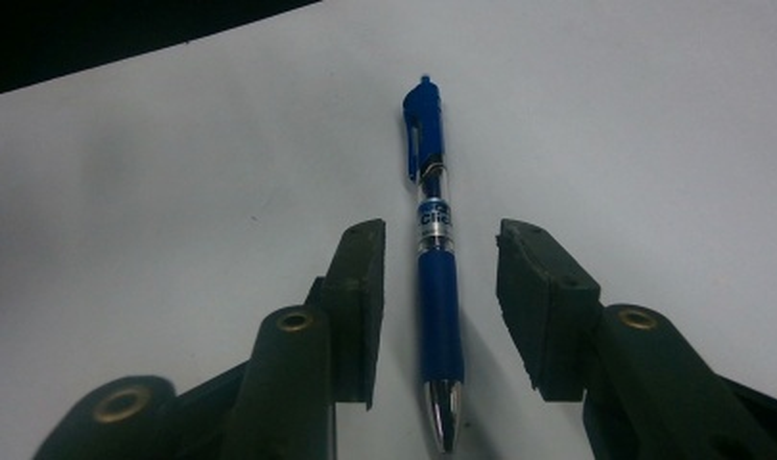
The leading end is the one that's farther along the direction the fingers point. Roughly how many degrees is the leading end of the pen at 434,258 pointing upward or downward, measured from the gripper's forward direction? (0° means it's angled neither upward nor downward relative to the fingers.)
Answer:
36 degrees upward
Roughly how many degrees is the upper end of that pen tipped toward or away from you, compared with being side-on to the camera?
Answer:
39 degrees away from me
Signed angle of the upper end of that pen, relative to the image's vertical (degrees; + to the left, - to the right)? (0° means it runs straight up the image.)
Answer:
4
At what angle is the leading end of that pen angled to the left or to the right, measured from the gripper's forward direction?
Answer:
2 degrees to the left
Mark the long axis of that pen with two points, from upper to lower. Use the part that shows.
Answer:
421,77 and 448,451
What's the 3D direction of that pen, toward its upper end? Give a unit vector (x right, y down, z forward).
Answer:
x=0.00, y=-0.80, z=0.59
